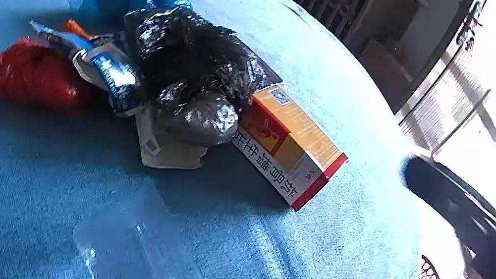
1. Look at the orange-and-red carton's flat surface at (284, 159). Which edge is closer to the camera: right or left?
right
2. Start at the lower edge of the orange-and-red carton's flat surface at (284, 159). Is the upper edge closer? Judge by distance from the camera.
yep
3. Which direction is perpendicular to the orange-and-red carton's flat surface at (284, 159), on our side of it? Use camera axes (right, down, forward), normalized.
[-0.52, 0.36, -0.77]
